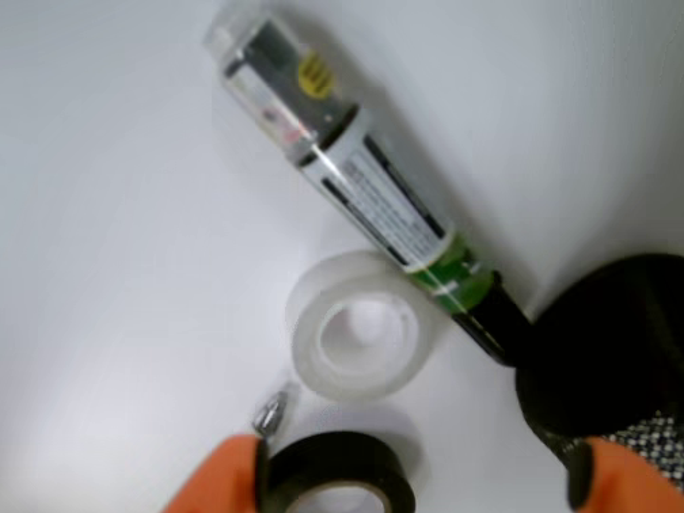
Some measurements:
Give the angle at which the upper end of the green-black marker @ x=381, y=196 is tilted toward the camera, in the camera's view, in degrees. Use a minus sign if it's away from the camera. 25
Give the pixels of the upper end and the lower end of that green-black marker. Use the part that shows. x=222, y=13 and x=524, y=358
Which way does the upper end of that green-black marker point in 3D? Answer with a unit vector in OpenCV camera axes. [-0.66, -0.65, -0.38]
